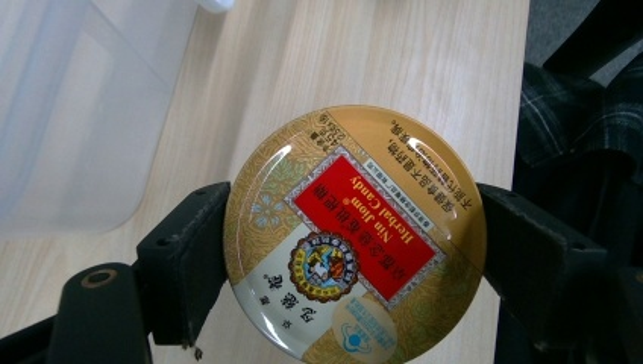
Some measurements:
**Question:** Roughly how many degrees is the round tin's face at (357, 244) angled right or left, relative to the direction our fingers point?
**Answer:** right by 2°

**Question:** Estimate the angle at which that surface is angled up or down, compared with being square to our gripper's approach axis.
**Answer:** up by 20°

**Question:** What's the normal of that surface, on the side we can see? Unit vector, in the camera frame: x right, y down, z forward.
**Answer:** [0.03, -0.05, -1.00]

